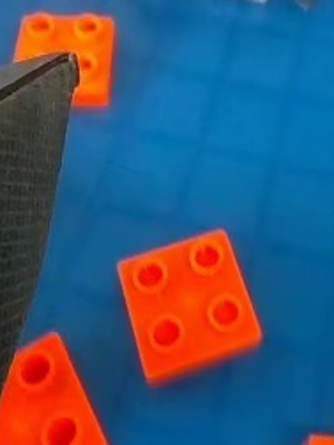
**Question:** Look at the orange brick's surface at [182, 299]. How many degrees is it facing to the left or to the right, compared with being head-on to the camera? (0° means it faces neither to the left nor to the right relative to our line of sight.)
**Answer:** 0°.

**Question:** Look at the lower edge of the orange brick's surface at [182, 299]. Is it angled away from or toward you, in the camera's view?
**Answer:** Toward.

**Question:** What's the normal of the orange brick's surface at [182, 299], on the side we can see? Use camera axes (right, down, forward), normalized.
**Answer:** x=-0.02, y=-0.35, z=-0.94

